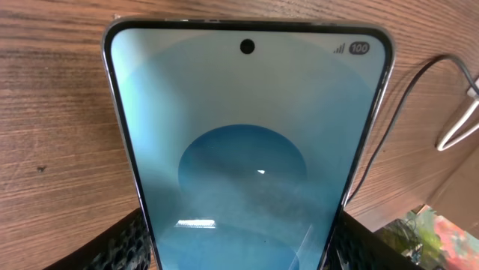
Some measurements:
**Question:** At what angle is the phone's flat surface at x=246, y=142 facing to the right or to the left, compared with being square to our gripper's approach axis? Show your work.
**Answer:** Normal (right, down, forward): (0.00, 0.46, -0.89)
Fingers: (0.00, -0.44, 0.90)
Result: 0 degrees

